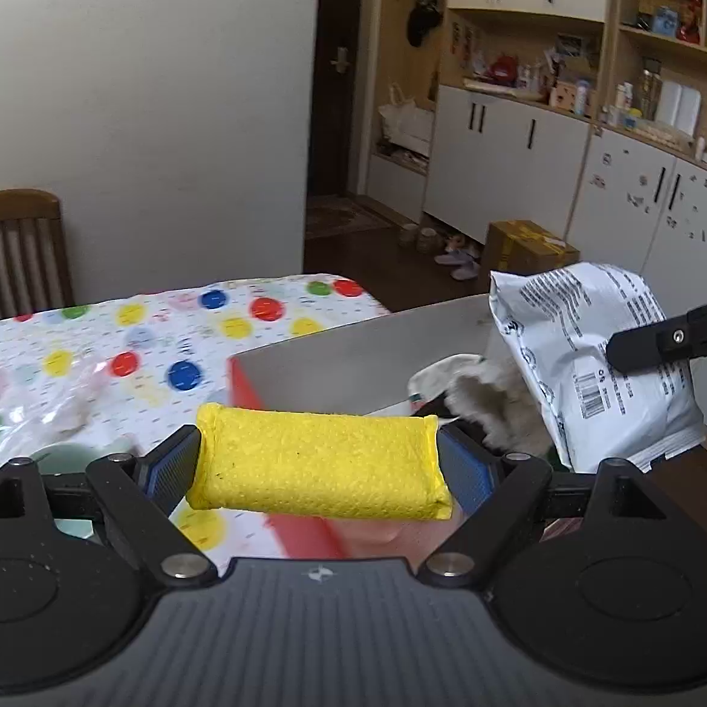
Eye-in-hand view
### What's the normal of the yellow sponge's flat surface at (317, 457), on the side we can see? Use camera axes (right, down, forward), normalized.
x=-0.01, y=-0.58, z=-0.81

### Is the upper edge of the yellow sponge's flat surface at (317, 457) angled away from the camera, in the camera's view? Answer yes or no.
Yes.

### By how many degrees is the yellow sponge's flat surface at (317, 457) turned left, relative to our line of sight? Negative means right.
4

